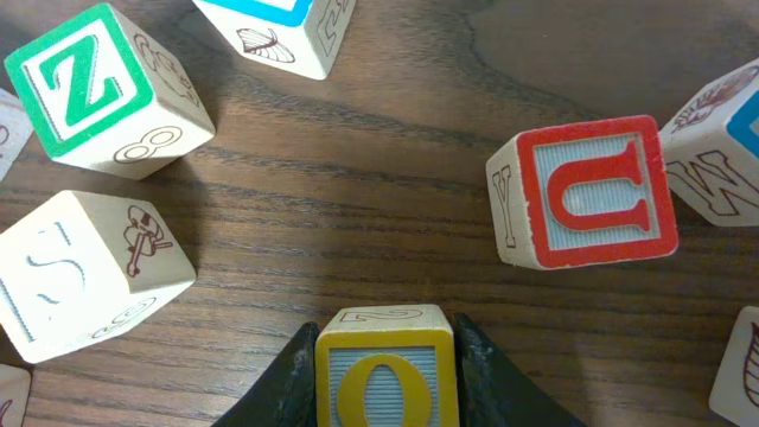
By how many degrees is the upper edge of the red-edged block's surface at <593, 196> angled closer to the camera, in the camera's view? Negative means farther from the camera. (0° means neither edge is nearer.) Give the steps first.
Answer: Normal (right, down, forward): x=-0.07, y=-0.07, z=-0.99
Result: -7
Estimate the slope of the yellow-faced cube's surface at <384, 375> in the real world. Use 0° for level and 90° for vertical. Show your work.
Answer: Normal (right, down, forward): x=-0.04, y=-0.04, z=-1.00
Up: x=-0.06, y=-0.08, z=-1.00
Result: 2 degrees
